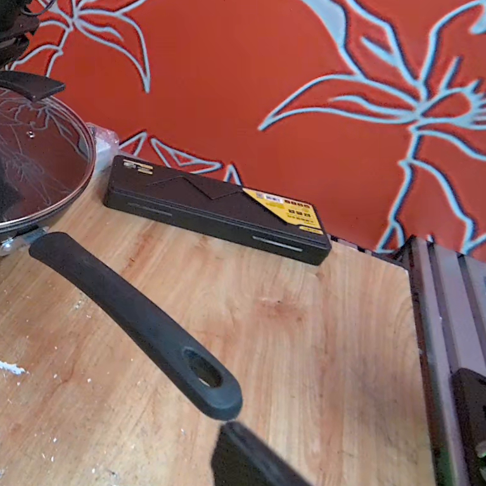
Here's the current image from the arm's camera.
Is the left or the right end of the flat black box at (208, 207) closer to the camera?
left
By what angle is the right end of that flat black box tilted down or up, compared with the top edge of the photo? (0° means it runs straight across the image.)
down by 16 degrees
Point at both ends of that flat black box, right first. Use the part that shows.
(333, 243) and (107, 178)
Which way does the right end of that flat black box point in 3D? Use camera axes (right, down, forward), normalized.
[0.92, 0.28, 0.26]
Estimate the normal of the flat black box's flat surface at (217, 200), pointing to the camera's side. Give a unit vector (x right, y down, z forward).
[0.37, -0.75, -0.55]
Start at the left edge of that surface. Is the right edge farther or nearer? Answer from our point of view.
farther
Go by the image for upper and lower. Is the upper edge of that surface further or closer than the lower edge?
further
